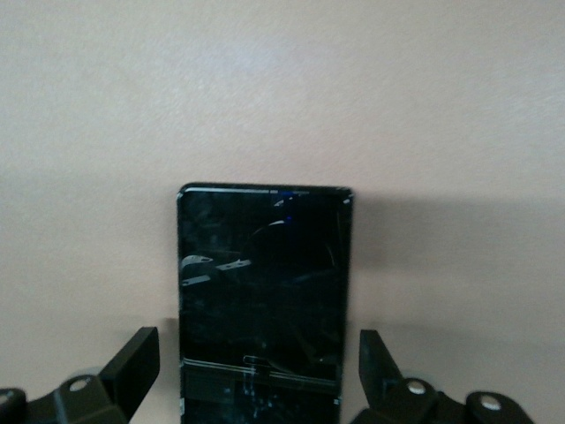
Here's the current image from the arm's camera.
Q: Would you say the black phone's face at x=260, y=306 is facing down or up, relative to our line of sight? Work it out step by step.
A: Normal (right, down, forward): [-0.05, 0.14, -0.99]
Result: down
